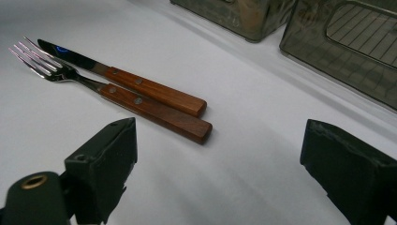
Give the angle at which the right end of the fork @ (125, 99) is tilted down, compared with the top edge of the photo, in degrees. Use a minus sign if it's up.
23
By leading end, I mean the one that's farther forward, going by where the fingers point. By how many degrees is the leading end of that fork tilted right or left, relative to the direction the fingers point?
Left by 65 deg.
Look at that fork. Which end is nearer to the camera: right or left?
Right.
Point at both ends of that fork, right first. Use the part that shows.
(209, 134) and (8, 49)
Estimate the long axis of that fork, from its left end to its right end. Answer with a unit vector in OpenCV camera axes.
x=0.88, y=0.35, z=-0.32
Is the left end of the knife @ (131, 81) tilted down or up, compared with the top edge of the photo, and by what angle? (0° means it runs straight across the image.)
Up by 22 deg.
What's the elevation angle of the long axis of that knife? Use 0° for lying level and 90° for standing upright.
2 deg.
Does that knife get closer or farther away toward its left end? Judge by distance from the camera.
Farther away.
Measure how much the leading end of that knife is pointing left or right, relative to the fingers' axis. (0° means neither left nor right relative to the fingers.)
Left by 64 deg.
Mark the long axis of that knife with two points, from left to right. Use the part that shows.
(36, 43) and (204, 111)
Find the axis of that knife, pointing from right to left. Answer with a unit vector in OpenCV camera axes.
x=-0.87, y=-0.36, z=0.33
